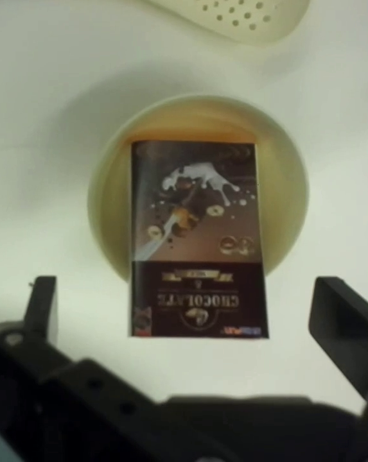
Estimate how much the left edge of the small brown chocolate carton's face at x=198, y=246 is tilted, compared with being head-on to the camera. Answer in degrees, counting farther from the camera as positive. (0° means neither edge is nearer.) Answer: -7
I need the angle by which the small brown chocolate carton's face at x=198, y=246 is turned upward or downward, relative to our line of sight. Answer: upward by 12 degrees
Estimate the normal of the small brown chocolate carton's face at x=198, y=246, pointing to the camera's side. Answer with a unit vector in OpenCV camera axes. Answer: [0.10, -0.23, -0.97]
